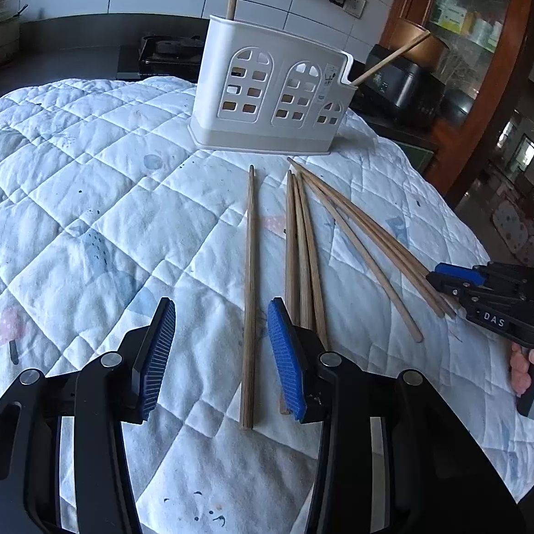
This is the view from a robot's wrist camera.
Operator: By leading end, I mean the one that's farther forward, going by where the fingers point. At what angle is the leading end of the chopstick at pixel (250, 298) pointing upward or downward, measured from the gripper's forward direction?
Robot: 30 deg up
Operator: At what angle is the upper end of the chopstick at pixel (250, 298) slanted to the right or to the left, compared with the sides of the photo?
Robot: 2 deg right
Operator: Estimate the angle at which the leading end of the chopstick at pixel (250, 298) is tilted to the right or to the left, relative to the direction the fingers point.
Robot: 5 deg right
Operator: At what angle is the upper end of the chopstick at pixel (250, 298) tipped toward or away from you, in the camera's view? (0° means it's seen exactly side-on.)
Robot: 41 deg away
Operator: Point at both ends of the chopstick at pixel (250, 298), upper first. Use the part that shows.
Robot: (251, 165) and (245, 429)
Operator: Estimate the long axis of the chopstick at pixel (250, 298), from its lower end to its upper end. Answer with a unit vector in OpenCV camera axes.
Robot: [-0.02, -0.79, 0.62]
